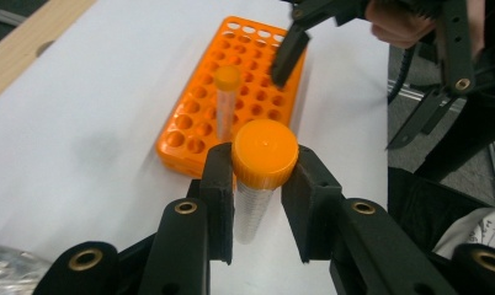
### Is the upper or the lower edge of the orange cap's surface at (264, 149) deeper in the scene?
the upper edge

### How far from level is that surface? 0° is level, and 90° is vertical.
4 degrees

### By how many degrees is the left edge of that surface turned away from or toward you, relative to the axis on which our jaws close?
1 degree toward me

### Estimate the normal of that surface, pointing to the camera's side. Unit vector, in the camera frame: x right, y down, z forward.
x=0.06, y=-0.53, z=-0.85

